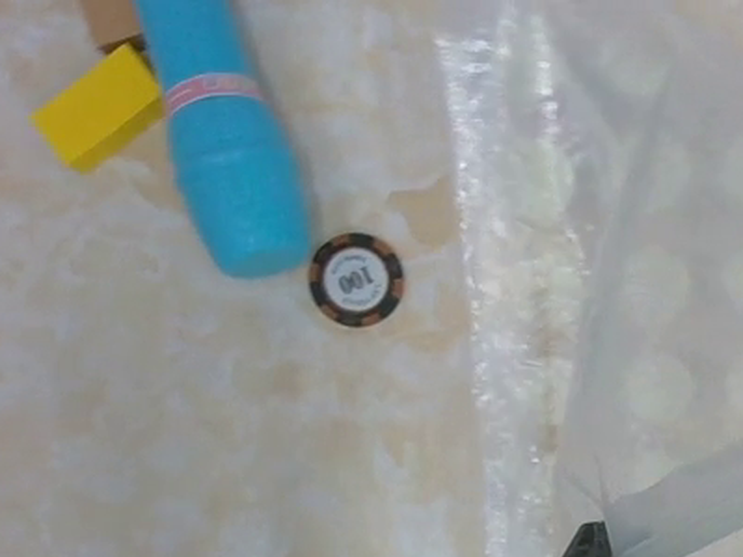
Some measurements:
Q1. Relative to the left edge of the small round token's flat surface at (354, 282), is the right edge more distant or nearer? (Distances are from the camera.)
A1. Nearer.

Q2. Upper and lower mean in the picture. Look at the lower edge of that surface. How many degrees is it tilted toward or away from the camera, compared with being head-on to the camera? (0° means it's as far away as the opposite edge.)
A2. 7° toward.

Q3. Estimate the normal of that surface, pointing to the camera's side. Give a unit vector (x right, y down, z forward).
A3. x=-0.20, y=-0.13, z=-0.97

